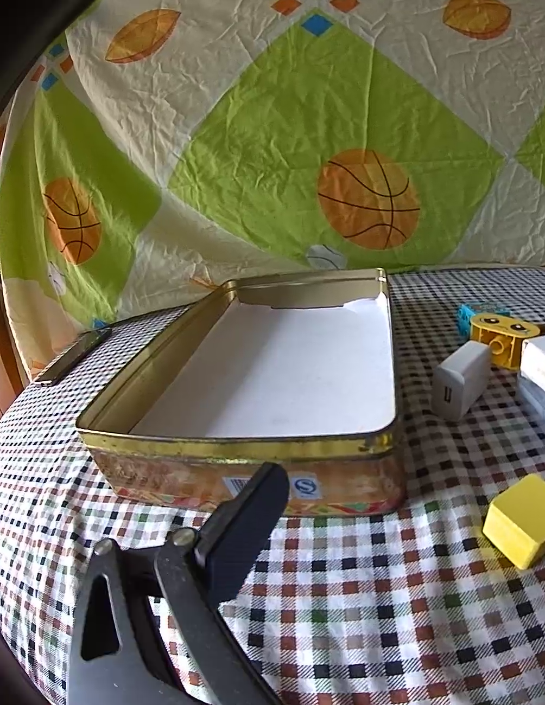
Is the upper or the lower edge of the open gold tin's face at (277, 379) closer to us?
Lower.
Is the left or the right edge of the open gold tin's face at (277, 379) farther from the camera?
Left.
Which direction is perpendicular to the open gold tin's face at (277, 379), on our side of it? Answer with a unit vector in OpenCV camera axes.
[-0.18, -0.89, -0.43]
